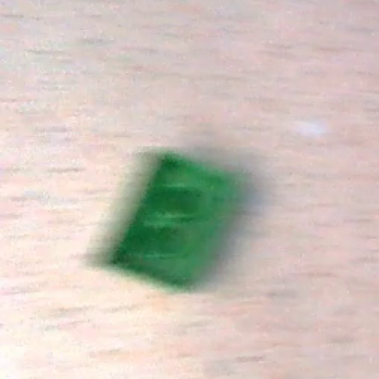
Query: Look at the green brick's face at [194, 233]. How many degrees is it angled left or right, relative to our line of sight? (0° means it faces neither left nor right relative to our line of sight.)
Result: 7 degrees left
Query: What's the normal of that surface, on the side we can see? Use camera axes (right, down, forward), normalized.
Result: (-0.13, -0.15, -0.98)
